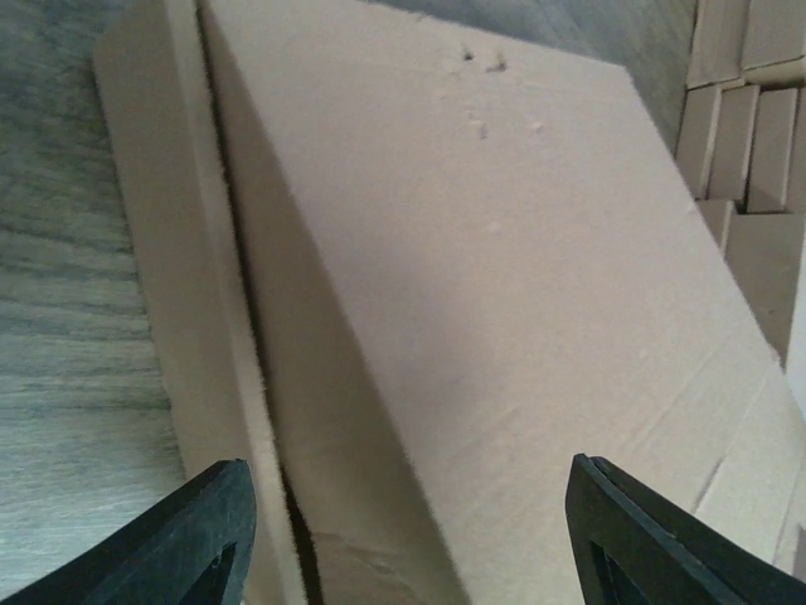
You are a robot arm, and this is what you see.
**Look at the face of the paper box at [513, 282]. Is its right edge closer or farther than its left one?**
farther

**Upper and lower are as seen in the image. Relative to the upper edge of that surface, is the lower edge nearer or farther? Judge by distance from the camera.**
nearer

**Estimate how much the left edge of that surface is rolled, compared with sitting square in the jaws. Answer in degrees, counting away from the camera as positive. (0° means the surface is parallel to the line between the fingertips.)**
-39

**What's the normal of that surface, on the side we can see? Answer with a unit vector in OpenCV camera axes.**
(0.62, -0.29, -0.73)

